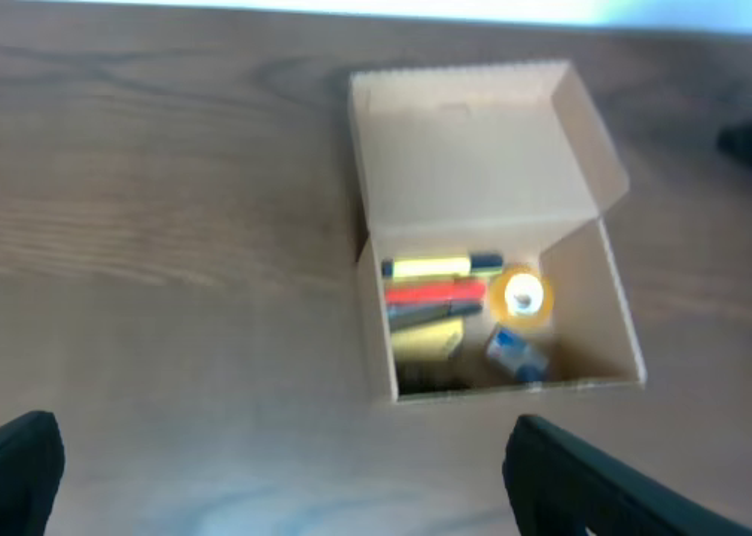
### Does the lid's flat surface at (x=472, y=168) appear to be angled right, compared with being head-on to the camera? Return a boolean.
True

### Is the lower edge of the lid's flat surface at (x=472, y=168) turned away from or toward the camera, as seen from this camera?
Toward the camera.

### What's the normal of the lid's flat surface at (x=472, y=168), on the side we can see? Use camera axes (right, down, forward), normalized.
(0.18, -0.44, -0.88)

